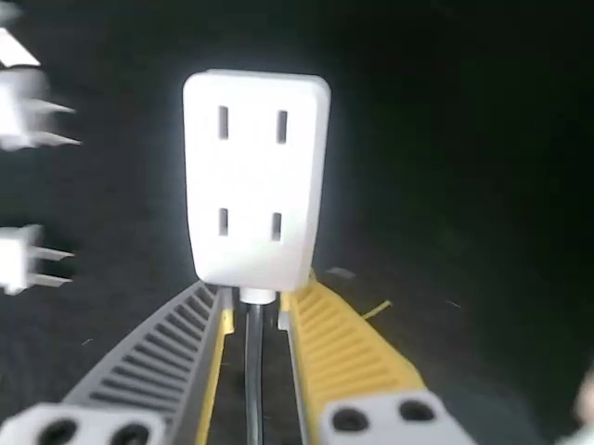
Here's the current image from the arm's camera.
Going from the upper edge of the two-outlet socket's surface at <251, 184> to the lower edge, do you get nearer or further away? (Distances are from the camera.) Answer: Further away
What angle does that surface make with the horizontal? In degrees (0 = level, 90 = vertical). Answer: 7 deg
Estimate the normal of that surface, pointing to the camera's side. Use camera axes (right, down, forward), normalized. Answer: x=-0.06, y=0.35, z=-0.93
